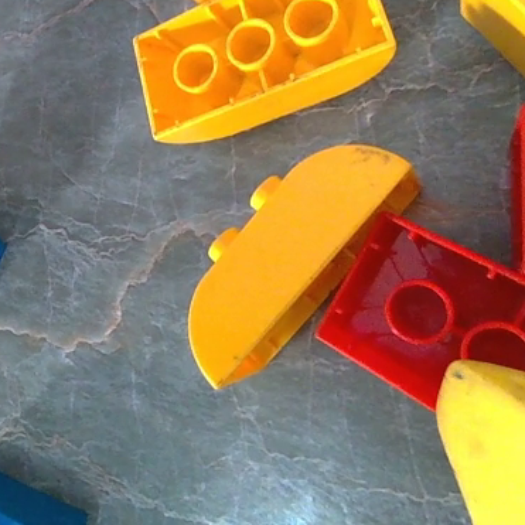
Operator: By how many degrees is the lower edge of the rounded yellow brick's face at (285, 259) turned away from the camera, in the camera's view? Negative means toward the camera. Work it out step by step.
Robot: Normal (right, down, forward): (-0.32, -0.03, -0.95)
Result: -2
